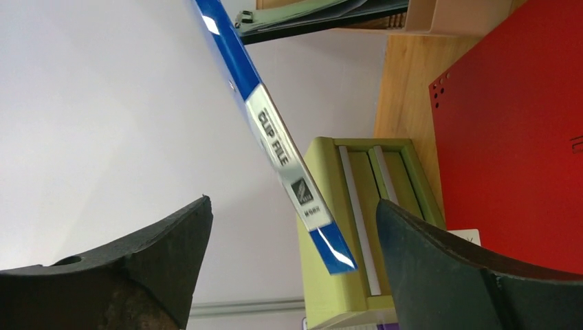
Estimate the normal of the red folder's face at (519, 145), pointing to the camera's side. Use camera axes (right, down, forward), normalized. (-0.99, -0.02, -0.14)
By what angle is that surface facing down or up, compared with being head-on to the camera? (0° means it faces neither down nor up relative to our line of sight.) 4 degrees up.
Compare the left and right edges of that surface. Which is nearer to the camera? Right.
